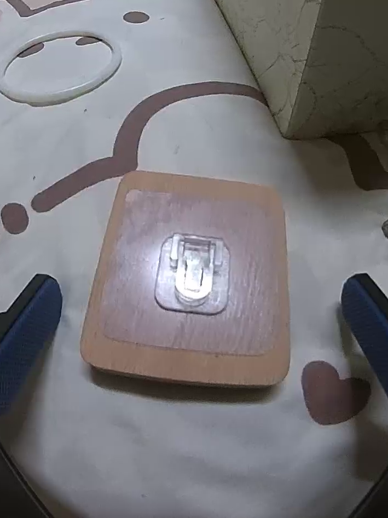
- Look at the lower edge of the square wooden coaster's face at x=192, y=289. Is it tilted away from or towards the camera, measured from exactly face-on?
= Towards
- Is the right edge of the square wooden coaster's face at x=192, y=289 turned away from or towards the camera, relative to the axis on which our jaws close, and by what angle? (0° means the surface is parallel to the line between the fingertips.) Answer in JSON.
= {"direction": "away", "degrees": 4}
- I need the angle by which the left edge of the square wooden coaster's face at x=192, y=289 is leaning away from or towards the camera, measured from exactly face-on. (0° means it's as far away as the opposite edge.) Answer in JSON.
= {"direction": "towards", "degrees": 4}
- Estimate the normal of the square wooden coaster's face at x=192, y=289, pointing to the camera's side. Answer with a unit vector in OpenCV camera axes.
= (0.07, -0.41, -0.91)
